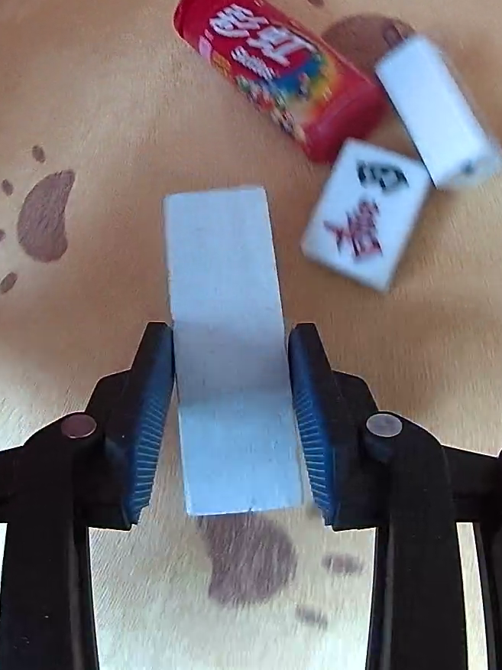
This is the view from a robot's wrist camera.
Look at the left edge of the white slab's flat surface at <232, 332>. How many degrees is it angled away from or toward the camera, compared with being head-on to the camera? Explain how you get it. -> Normal (right, down, forward): (-0.02, -0.12, -0.99)
Result: 3° away from the camera
